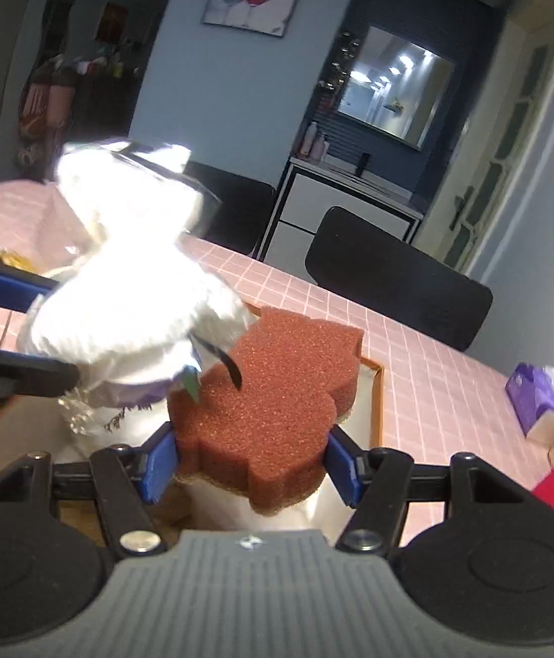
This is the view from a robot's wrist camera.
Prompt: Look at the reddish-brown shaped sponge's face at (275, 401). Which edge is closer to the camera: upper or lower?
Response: lower

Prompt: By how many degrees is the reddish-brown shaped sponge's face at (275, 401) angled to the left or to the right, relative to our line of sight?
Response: 5 degrees right

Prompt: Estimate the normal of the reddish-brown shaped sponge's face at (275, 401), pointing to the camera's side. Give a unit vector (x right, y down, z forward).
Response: x=0.06, y=-0.83, z=-0.55

